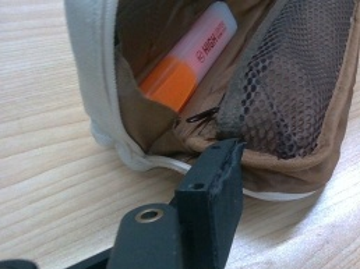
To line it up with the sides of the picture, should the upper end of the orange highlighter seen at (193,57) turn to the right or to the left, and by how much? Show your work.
Ends: upper (231,9); lower (156,103)
Result: Turn it to the left by 39 degrees.
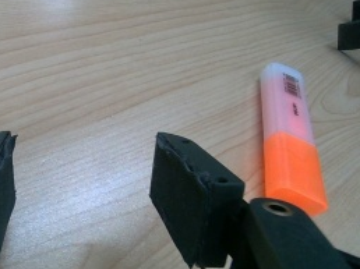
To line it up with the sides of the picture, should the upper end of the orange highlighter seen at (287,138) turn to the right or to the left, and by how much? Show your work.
Ends: upper (275,62); lower (300,215)
Result: Turn it to the right by 9 degrees.
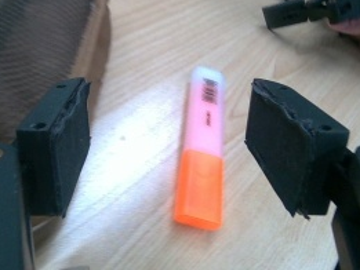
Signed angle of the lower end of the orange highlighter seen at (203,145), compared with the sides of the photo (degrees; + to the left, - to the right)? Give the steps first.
Ends: lower (198,228); upper (207,67)
Result: 3
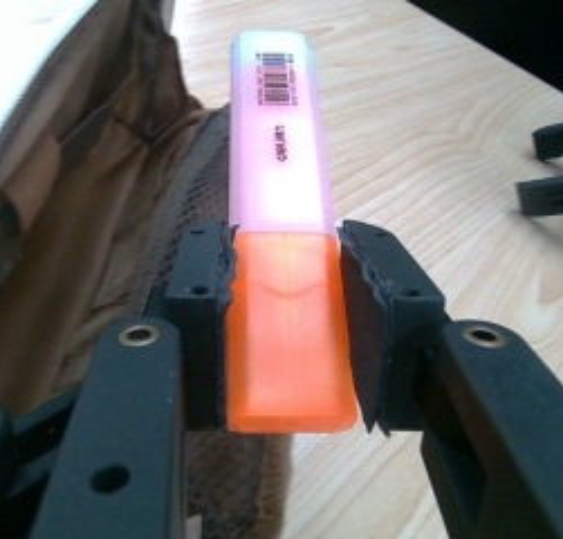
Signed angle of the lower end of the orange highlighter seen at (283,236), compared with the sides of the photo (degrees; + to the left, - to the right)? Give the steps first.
Ends: lower (298,431); upper (266,30)
Result: -5
